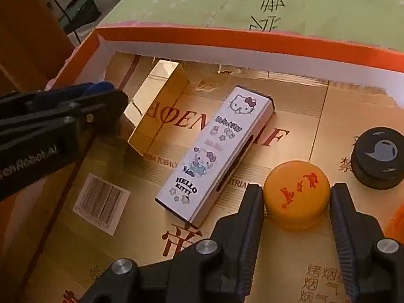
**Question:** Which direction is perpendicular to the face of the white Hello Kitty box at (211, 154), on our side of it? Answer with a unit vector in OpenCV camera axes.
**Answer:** x=-0.34, y=-0.45, z=-0.82

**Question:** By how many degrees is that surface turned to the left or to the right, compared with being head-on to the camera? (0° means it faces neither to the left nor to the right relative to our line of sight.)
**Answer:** 21 degrees left

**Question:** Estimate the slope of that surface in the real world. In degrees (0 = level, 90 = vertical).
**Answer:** 1 degree

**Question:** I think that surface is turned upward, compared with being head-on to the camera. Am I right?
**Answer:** yes

